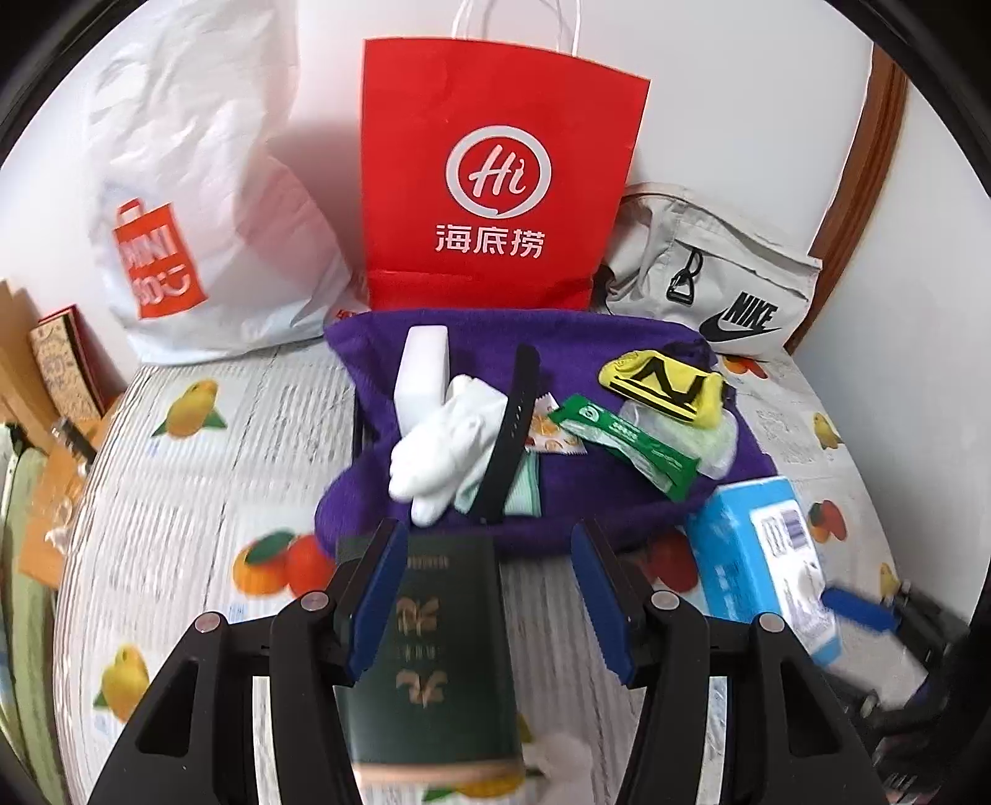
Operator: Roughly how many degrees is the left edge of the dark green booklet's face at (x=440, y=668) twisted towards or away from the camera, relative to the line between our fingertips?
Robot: 7 degrees towards.
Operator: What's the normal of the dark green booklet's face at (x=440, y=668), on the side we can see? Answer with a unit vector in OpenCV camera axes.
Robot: x=0.15, y=-0.65, z=-0.74
